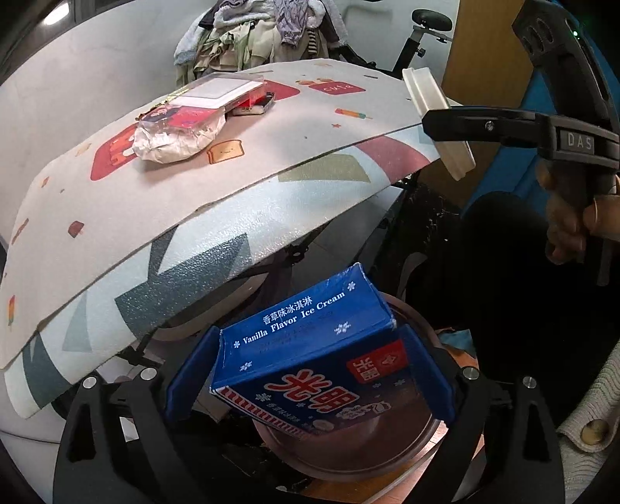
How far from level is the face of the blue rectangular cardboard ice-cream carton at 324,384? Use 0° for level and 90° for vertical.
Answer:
62 degrees
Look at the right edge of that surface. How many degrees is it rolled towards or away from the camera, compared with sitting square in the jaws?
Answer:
away by 5 degrees
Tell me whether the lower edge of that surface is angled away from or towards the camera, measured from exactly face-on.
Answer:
away
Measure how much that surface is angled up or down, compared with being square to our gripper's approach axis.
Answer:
down by 14 degrees
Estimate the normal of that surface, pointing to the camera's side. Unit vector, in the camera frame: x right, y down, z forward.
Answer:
(0.11, 0.46, -0.88)
